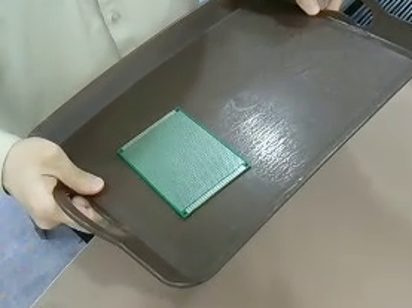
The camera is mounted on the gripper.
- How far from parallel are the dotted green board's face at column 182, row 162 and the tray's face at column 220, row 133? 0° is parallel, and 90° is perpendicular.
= 1°.
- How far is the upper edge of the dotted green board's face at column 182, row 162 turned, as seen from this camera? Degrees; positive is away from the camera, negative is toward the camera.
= 39
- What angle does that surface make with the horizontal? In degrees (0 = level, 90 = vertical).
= 4°.
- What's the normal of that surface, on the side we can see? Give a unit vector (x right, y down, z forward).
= [-0.22, -0.63, -0.75]
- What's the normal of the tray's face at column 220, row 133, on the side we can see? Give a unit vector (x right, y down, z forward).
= [-0.24, -0.63, -0.74]
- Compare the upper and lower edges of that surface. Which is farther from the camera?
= Upper.
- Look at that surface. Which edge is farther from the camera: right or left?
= Left.
